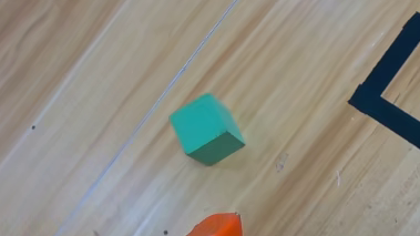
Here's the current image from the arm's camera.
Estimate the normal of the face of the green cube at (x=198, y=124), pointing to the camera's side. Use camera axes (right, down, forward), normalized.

(-0.45, -0.33, -0.83)

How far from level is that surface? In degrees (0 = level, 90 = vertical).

1 degree

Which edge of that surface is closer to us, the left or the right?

right

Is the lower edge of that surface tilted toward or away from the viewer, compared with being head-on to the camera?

toward

